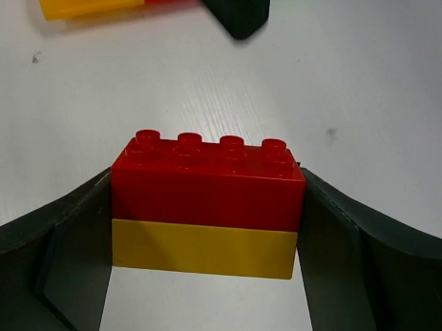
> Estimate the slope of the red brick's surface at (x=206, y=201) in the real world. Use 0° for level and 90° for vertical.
35 degrees
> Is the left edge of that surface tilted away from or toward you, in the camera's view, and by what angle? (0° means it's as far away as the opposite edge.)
away by 3 degrees
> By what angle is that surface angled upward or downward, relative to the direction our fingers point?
up by 41 degrees
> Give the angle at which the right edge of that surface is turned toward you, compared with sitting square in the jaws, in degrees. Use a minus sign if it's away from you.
2
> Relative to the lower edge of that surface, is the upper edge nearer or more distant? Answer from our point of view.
nearer
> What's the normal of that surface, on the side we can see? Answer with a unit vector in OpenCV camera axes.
x=0.00, y=0.26, z=-0.97
